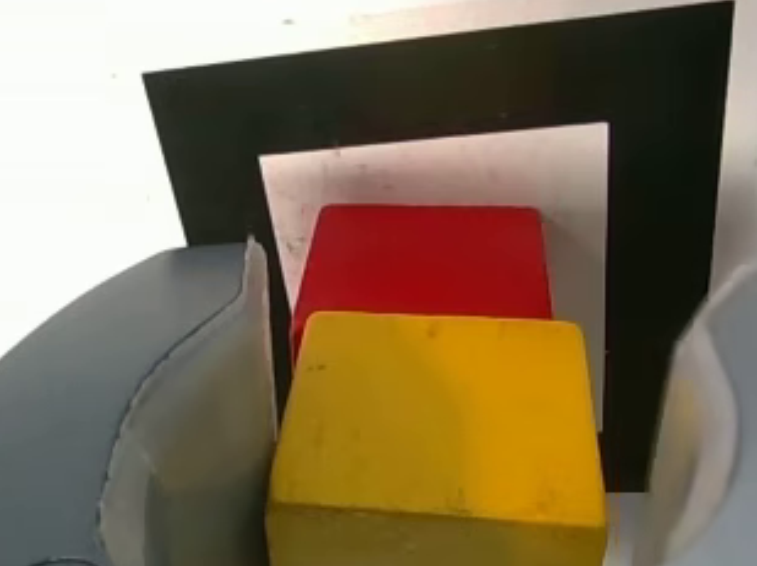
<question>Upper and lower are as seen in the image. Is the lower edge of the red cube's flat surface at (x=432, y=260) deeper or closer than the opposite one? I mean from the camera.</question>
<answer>Closer</answer>
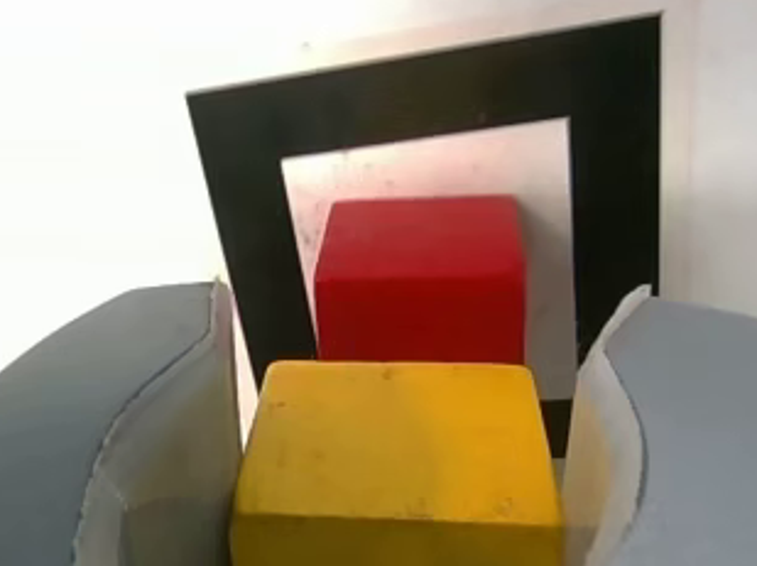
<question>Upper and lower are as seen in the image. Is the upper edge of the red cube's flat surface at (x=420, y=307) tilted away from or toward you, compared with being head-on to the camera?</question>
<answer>Toward</answer>
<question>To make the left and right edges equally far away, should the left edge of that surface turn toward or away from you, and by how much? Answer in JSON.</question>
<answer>{"turn": "toward", "degrees": 2}</answer>
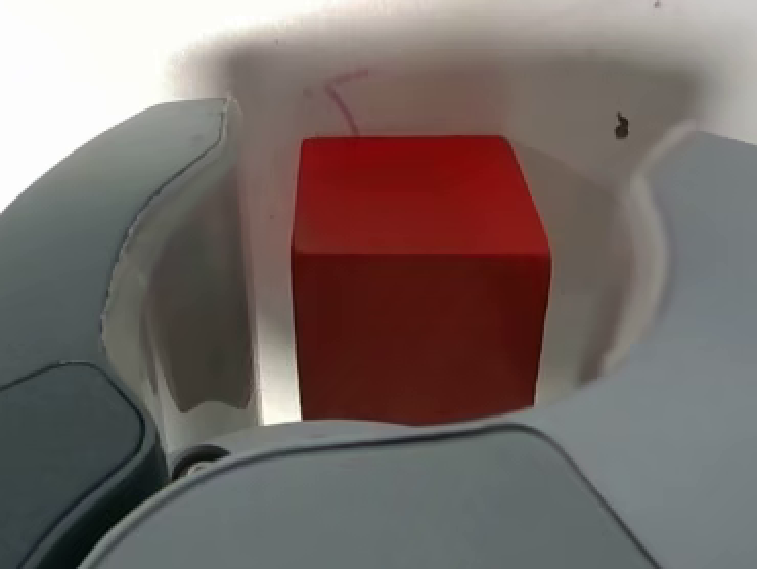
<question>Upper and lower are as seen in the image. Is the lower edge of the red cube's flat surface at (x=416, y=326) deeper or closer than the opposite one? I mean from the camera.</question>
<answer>Deeper</answer>
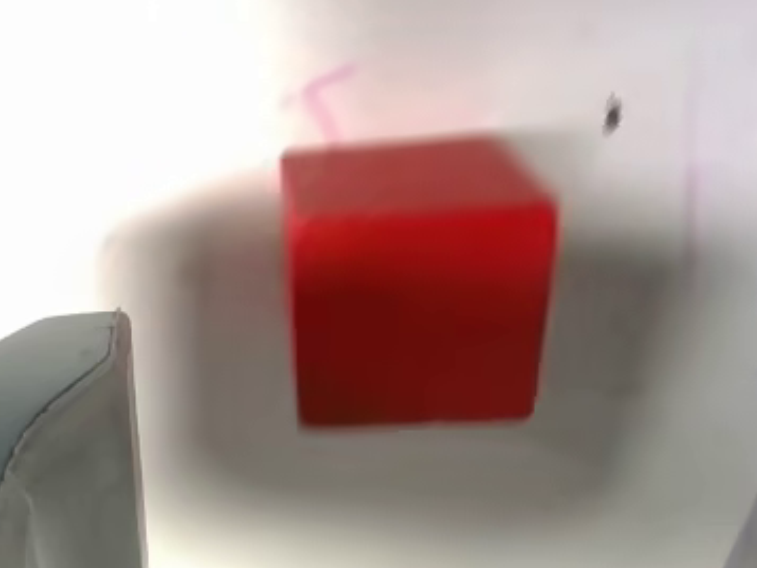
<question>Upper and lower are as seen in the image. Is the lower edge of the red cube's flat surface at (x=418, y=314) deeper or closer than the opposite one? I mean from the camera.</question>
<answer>Deeper</answer>
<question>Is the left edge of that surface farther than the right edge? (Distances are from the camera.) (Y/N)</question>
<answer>N</answer>
